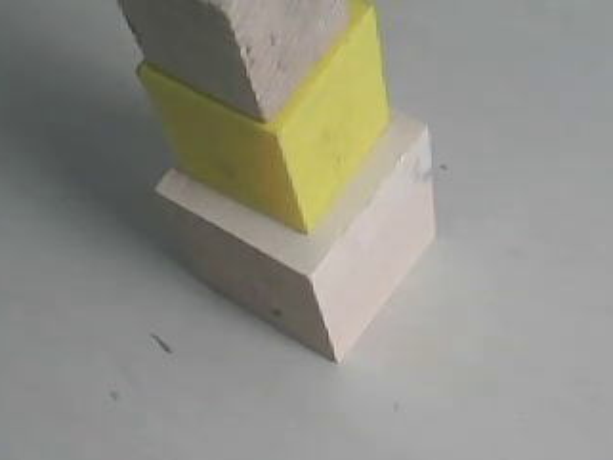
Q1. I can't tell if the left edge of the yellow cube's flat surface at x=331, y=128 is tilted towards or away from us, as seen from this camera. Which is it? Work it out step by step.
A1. Normal (right, down, forward): (0.80, 0.40, -0.44)
Result: Towards us

